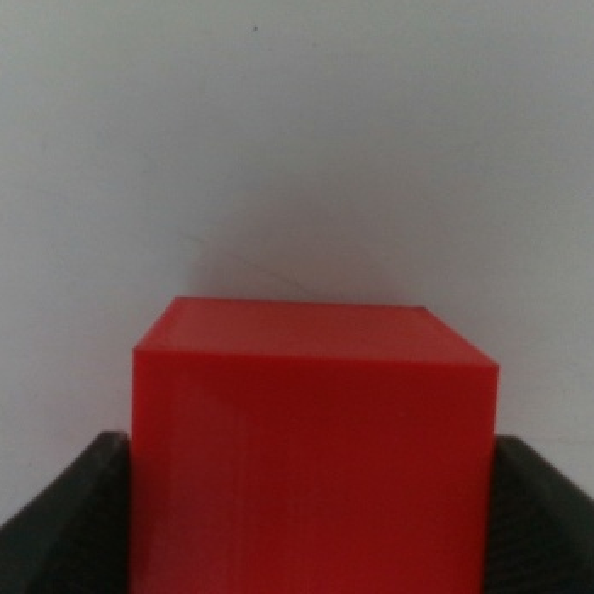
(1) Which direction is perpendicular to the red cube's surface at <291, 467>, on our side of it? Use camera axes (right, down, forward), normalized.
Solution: (0.06, 0.12, -0.99)
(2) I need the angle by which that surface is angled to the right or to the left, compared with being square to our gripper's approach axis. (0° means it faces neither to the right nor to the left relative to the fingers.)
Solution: 1 deg right.
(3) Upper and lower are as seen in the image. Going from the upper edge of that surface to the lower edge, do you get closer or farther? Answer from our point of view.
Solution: Farther.
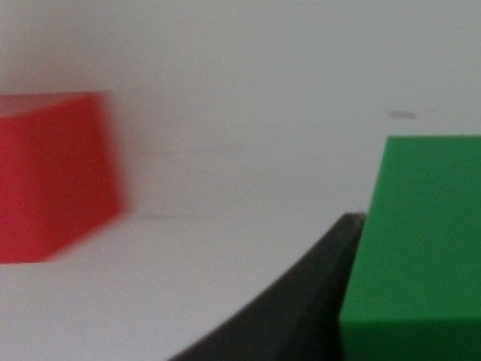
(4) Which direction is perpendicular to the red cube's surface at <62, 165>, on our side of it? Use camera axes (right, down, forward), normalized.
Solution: (0.91, -0.10, -0.40)
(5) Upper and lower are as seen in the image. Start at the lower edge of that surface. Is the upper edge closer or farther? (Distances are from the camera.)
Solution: Farther.
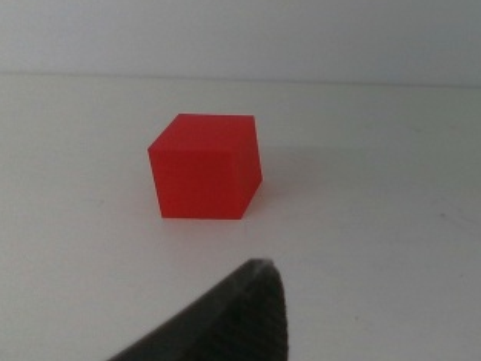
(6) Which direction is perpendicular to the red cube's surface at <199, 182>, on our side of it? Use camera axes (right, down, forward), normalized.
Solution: (-0.22, 0.48, -0.85)
